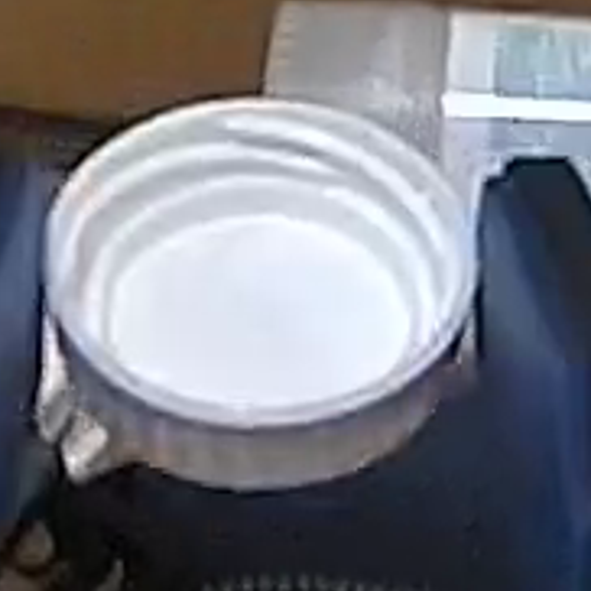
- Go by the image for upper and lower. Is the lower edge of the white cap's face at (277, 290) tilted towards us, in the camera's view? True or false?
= true
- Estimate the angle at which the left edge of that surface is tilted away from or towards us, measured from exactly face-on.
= 0°
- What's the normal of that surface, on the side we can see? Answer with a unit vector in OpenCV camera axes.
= (0.01, -0.49, -0.87)
